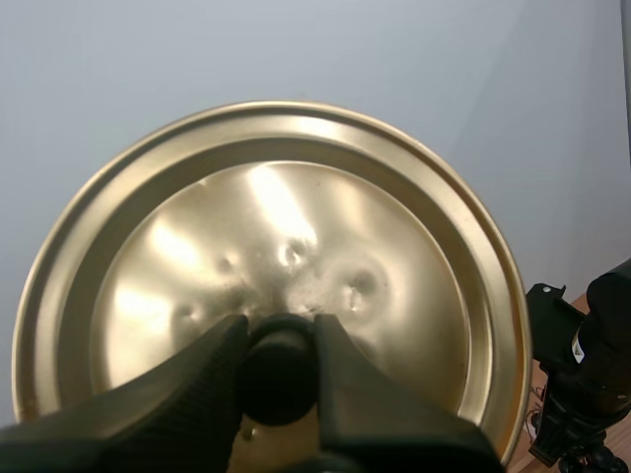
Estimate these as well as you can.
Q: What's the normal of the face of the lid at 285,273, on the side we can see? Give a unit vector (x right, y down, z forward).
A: (0.00, 0.00, -1.00)
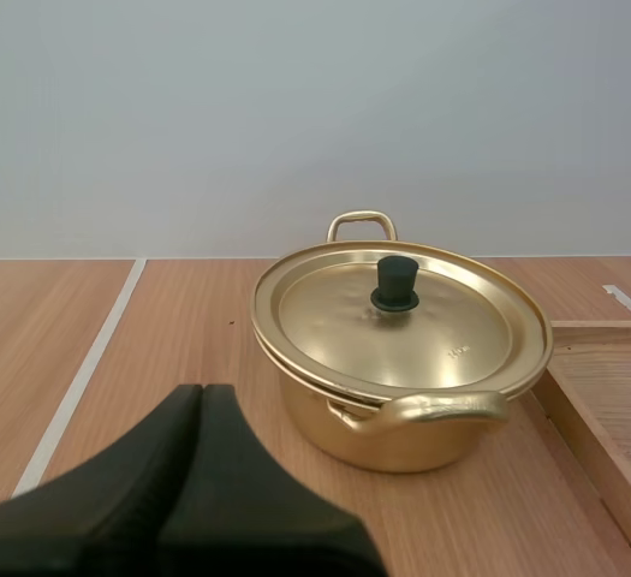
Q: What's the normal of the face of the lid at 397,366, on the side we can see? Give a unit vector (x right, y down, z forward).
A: (0.02, -0.87, -0.50)
